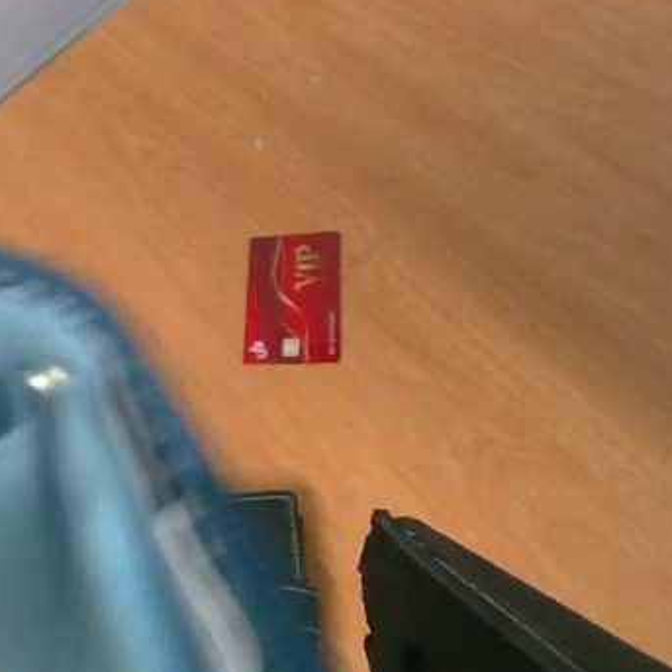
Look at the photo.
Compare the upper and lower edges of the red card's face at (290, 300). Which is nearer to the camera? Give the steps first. Normal (right, down, forward): (-0.10, -0.42, -0.90)
Result: Lower
